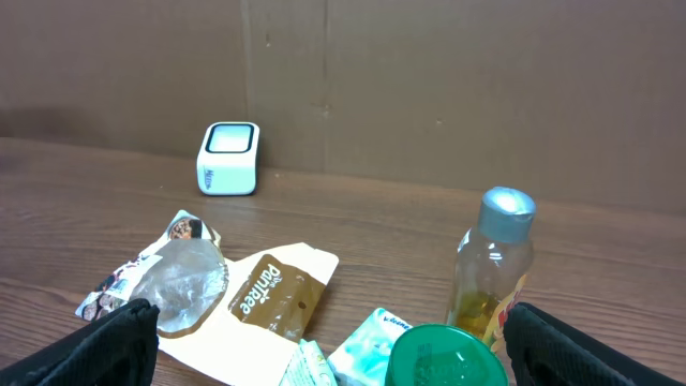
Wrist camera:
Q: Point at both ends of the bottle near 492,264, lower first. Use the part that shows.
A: 468,340 and 515,189
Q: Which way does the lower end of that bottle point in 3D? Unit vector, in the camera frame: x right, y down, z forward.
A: (-0.12, 0.93, 0.33)
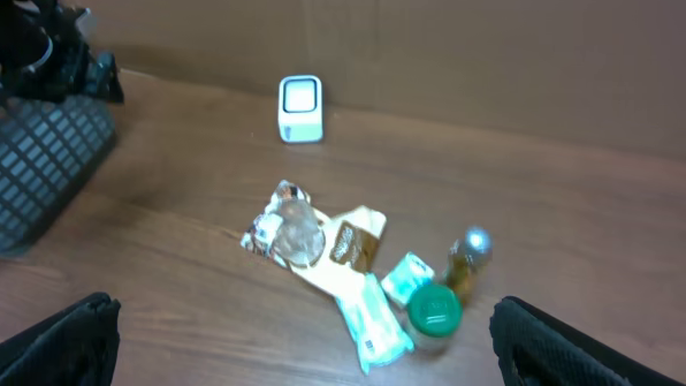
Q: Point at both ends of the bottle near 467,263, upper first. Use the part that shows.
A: 481,228 and 452,298
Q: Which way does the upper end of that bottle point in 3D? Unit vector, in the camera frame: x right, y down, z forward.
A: (0.02, -0.70, -0.72)
